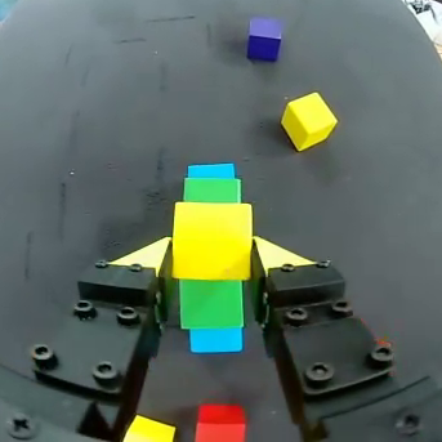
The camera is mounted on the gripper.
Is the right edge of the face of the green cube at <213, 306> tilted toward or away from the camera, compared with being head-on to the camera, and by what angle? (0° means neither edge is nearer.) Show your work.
Normal (right, down, forward): (0.03, -0.16, -0.99)
Result: 0°.
